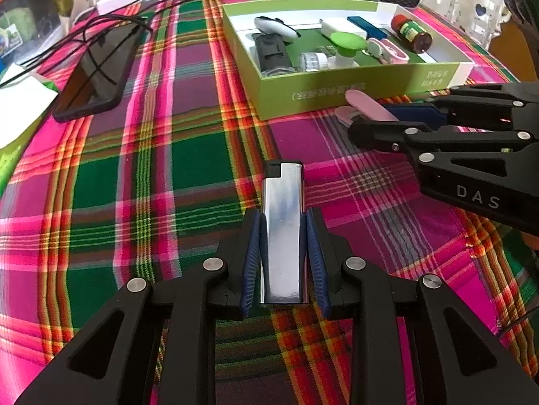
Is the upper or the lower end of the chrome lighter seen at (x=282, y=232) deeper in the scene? The upper end
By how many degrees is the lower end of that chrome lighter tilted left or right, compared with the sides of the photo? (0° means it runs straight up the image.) 0 degrees
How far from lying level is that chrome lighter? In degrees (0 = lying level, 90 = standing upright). 4 degrees
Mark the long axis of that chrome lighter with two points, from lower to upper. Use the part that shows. (x=283, y=304) and (x=282, y=160)
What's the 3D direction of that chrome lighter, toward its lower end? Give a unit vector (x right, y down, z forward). (-0.02, 0.93, -0.38)
